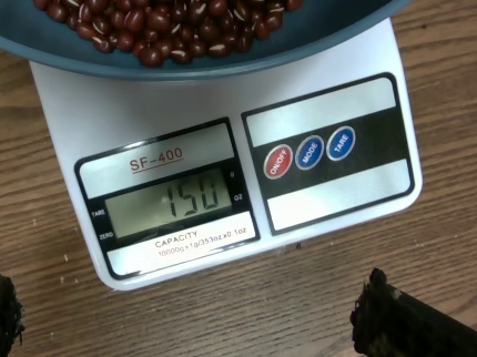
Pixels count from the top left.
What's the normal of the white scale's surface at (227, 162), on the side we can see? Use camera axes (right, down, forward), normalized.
[0.18, 0.15, -0.97]

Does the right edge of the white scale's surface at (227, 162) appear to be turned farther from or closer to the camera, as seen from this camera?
farther from the camera

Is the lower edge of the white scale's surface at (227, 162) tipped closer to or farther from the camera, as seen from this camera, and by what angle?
farther from the camera by 6°

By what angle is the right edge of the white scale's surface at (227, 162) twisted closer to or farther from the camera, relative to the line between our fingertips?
farther from the camera by 4°

